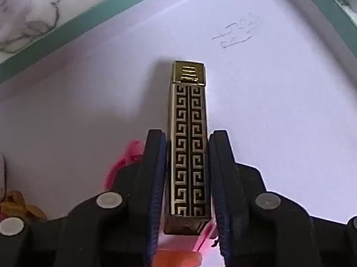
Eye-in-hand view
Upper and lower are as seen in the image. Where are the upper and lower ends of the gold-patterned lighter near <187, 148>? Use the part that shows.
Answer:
<186, 60> and <188, 236>
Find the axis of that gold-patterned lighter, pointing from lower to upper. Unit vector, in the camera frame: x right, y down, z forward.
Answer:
x=0.01, y=-0.87, z=0.50
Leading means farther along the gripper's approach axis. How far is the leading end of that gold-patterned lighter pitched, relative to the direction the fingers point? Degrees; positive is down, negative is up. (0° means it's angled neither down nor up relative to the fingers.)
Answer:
-31
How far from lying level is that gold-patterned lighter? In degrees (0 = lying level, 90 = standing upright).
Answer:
19 degrees
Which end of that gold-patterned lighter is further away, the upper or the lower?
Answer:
Upper
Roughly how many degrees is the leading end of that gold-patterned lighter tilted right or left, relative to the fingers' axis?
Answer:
0 degrees
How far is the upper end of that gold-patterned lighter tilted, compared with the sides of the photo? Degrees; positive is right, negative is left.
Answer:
0
